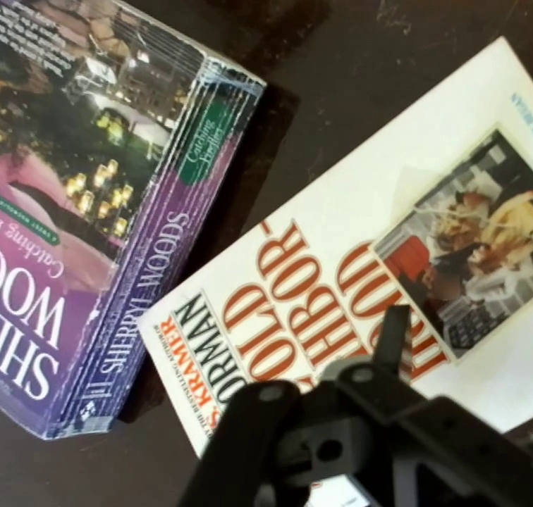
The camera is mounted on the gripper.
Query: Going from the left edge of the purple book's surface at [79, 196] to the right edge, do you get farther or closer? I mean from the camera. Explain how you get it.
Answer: Normal (right, down, forward): [-0.57, 0.00, -0.82]
Result: closer
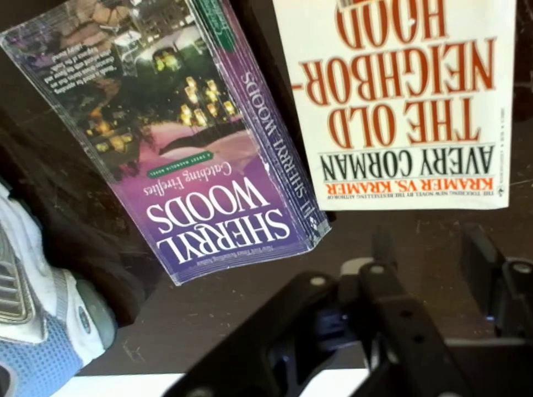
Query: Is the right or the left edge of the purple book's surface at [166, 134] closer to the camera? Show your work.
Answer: Normal (right, down, forward): [-0.38, 0.46, -0.80]
Result: right
